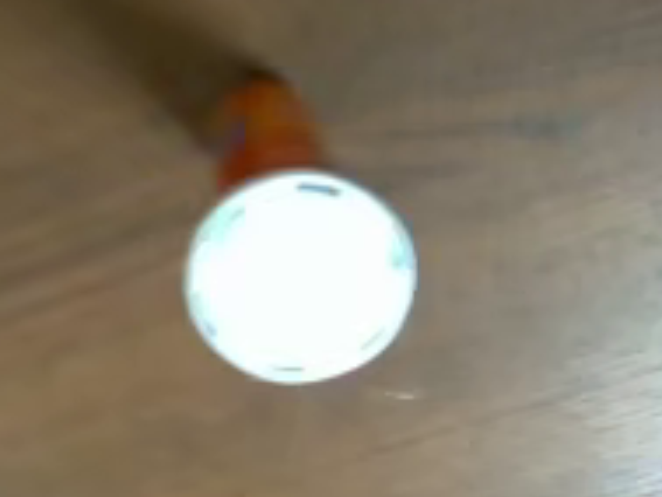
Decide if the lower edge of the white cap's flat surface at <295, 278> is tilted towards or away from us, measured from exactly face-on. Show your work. Normal (right, down, forward): x=0.11, y=0.30, z=-0.95
Result: Away from us.
